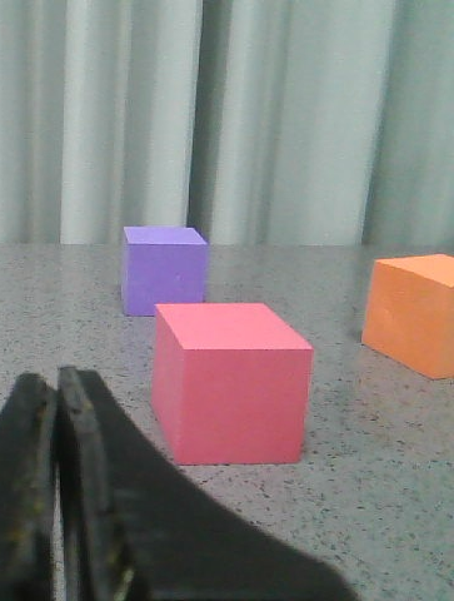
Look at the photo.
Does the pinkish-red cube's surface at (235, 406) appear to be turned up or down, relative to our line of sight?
Down.
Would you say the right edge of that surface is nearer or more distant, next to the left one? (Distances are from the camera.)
More distant.
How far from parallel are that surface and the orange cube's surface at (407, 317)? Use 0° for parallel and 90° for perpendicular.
74 deg.
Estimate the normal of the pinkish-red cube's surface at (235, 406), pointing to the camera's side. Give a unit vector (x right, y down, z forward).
(0.27, 0.35, -0.90)
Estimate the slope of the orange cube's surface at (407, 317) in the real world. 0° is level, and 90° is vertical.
88 deg.
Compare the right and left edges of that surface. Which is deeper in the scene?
The left edge.
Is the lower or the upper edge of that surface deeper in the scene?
The lower edge.
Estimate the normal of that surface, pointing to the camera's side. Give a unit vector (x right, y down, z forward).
(-0.84, 0.12, -0.52)
